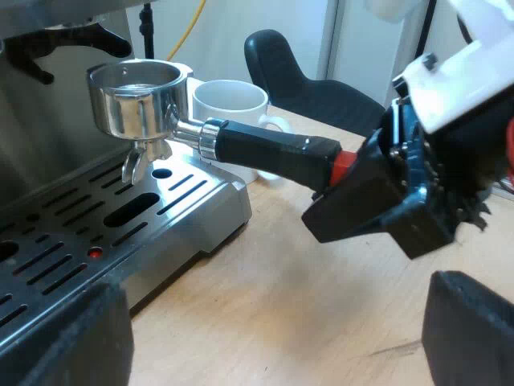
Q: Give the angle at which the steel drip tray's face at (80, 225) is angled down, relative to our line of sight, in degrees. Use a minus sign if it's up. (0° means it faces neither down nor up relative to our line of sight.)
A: -52
